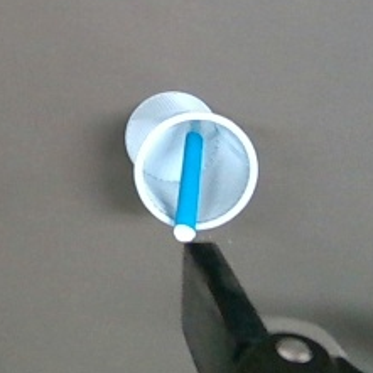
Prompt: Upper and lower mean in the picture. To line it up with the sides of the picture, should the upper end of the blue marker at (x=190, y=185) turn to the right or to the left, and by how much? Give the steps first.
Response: Ends: upper (x=196, y=130); lower (x=183, y=242)
Result: Turn it 6 degrees to the left.

